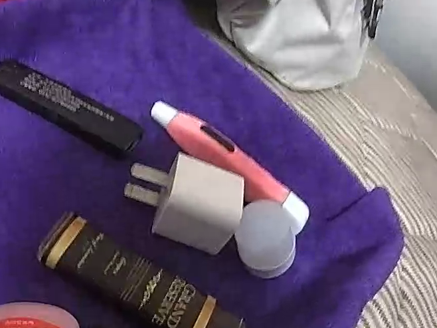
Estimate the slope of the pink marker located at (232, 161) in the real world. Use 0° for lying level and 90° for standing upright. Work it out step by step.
Ends: right (308, 218); left (151, 108)
Axis, left to right (right, down, forward): [0.83, 0.55, -0.13]
Up: [0.39, -0.65, -0.65]
Result: 3°.
